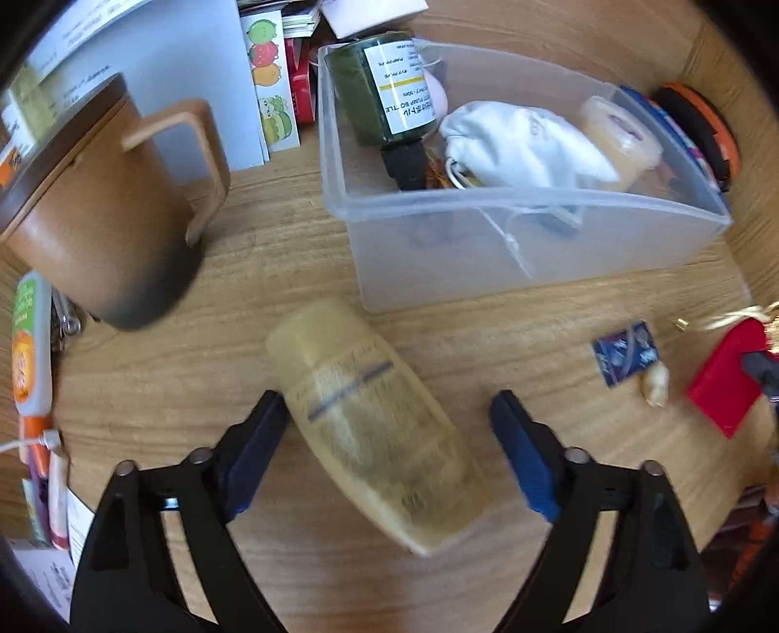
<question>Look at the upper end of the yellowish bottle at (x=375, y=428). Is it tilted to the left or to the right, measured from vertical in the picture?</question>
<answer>To the left</answer>
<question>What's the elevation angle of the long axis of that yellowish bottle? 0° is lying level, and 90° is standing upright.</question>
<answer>0°</answer>
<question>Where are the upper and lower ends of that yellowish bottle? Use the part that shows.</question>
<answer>(x=298, y=311) and (x=460, y=536)</answer>
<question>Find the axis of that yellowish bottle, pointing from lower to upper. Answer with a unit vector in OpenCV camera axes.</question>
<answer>[-0.58, -0.76, 0.30]</answer>
